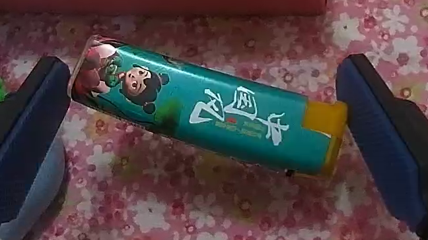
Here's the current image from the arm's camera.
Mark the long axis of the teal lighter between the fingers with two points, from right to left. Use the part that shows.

x=340, y=146 and x=77, y=61

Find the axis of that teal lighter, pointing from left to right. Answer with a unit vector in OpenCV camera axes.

[0.95, 0.31, -0.10]

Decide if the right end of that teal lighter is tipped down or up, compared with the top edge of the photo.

Down.

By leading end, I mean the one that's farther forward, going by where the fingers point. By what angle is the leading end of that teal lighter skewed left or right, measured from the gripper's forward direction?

Left by 73°.

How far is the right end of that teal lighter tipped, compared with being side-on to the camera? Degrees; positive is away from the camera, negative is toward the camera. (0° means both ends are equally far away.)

-8

